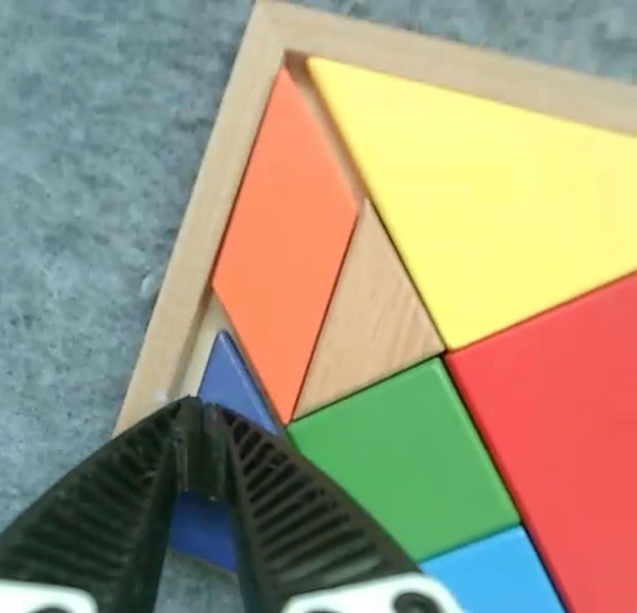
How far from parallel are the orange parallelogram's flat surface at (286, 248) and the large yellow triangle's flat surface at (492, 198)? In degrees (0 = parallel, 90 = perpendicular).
1 degree

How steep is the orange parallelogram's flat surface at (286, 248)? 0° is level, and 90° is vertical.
4 degrees

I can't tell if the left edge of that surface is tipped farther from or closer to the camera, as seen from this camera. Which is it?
Farther from the camera

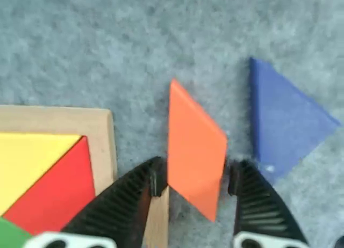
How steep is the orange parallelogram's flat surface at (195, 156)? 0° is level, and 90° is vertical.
2 degrees

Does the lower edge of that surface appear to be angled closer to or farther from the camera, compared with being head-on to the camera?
Farther from the camera

